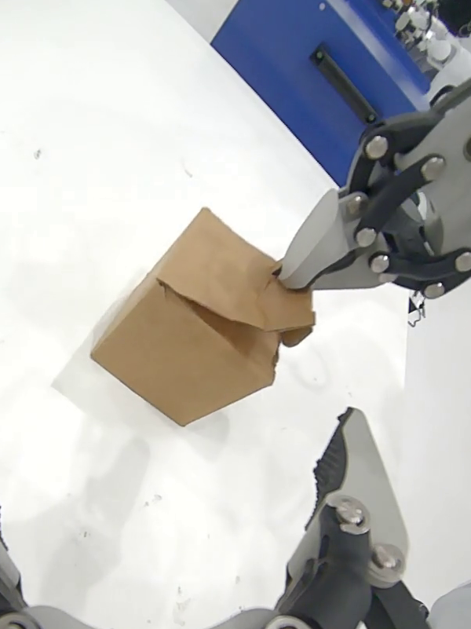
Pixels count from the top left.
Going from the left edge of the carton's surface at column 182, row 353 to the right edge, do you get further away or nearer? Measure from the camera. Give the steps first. Normal (right, down, forward): x=-0.22, y=0.58, z=-0.78
Result: nearer
